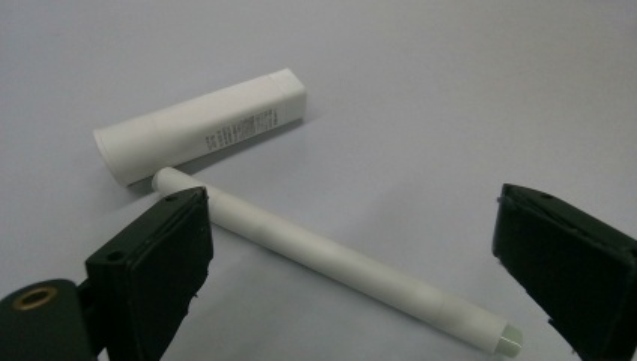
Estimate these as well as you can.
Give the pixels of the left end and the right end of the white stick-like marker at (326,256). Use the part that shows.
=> (156,173) and (520,350)
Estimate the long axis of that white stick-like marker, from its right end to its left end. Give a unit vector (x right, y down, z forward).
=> (-0.90, -0.40, 0.17)
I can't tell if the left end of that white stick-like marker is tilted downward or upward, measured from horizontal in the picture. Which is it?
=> up
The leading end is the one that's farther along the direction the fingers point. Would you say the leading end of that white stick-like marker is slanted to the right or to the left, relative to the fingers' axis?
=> left
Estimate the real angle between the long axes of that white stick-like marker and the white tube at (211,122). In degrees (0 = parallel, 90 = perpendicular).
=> 60 degrees
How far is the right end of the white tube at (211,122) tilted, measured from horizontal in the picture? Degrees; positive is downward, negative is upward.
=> -20
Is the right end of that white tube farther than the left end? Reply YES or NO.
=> YES
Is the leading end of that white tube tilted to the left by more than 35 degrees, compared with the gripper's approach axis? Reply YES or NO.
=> NO
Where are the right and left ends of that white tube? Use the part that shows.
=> (305,89) and (104,160)
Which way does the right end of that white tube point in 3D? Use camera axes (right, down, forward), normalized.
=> (0.82, -0.41, 0.41)
